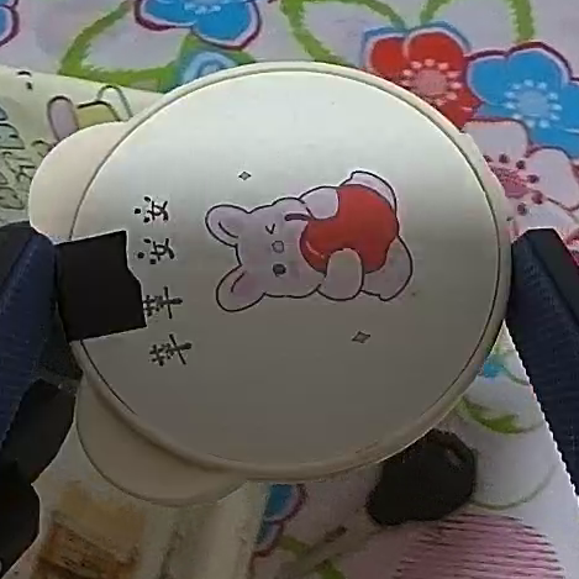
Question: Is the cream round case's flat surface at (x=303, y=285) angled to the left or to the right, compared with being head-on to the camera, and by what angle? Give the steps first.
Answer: Normal (right, down, forward): x=-0.07, y=-0.31, z=-0.95
Result: left by 3 degrees

